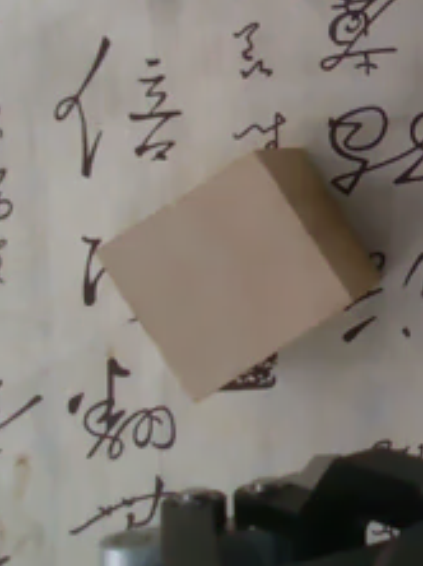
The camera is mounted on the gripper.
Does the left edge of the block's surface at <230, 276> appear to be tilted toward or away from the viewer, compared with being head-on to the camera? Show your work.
Normal (right, down, forward): [-0.24, 0.15, -0.96]
Result: away from the viewer
